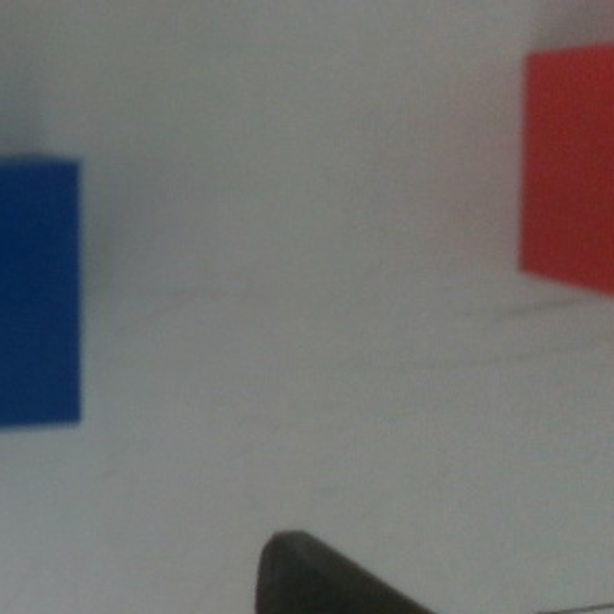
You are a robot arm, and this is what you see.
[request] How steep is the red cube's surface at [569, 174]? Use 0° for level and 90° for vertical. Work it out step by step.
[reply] Normal (right, down, forward): (-0.94, 0.08, -0.33)
Up: (0.37, 0.17, -0.91)
Result: 88 degrees
